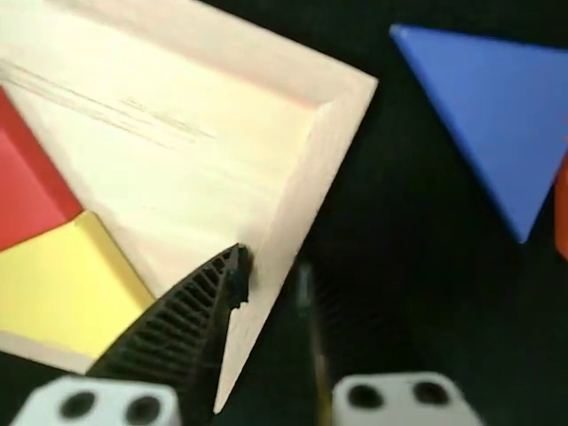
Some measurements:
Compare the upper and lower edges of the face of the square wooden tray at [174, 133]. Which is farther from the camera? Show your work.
Normal (right, down, forward): (-0.02, 0.46, -0.89)
Result: lower

